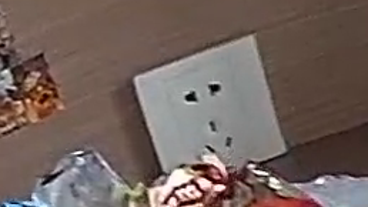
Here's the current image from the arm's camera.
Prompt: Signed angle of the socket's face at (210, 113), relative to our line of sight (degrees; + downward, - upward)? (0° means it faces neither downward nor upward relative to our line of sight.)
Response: 18

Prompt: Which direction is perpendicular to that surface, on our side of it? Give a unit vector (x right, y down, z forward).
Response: [-0.05, 0.31, -0.95]

